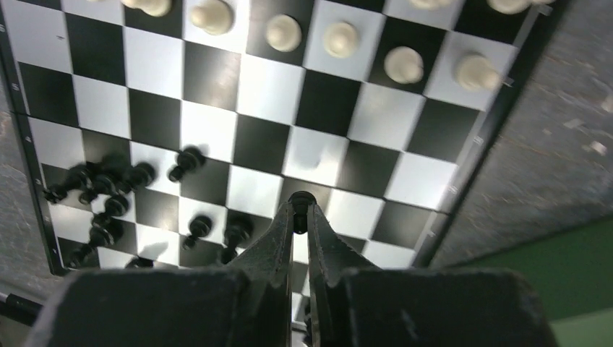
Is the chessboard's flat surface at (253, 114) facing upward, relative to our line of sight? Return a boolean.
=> False
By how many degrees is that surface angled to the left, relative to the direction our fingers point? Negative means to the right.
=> 7
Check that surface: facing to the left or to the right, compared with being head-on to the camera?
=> Left.
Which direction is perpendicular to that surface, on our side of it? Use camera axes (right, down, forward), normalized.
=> (-0.10, 0.46, -0.88)
